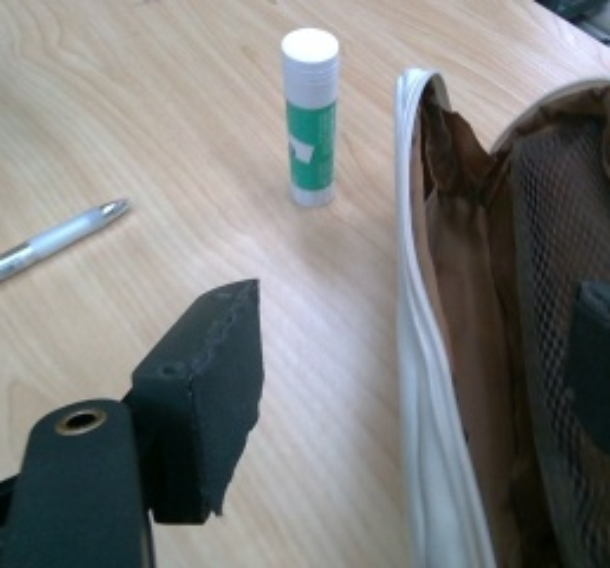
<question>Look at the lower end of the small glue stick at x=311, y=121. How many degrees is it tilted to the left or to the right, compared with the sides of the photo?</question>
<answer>right by 2°</answer>
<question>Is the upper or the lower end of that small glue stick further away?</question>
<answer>lower</answer>
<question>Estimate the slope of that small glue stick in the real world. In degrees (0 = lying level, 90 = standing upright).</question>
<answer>89°</answer>
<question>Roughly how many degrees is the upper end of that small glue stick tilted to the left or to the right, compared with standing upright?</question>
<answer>left by 1°</answer>
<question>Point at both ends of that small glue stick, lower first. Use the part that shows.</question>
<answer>x=314, y=204 and x=308, y=29</answer>
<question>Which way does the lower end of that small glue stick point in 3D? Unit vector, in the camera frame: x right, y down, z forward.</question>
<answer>(0.04, 0.55, 0.83)</answer>
